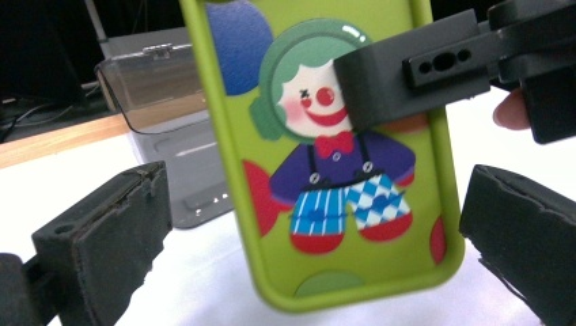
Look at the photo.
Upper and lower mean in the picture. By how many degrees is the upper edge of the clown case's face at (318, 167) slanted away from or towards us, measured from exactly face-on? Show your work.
Normal (right, down, forward): x=0.00, y=0.09, z=-1.00
Result: towards us by 6°
